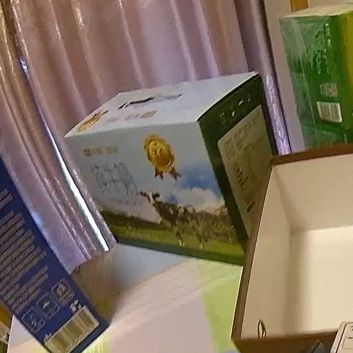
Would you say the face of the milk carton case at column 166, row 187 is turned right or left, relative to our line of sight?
Left
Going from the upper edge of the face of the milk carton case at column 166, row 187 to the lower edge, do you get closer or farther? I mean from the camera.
Farther
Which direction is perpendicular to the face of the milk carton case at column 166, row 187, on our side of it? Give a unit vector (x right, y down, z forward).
x=-0.59, y=0.56, z=-0.58
